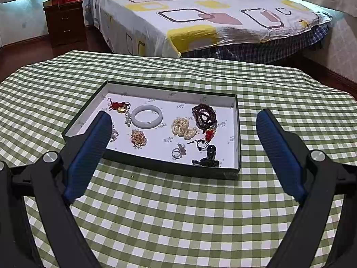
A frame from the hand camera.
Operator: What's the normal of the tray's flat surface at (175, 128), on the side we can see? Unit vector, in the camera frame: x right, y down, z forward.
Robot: (0.00, -0.68, -0.73)
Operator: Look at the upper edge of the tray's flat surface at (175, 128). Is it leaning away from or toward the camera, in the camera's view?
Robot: away
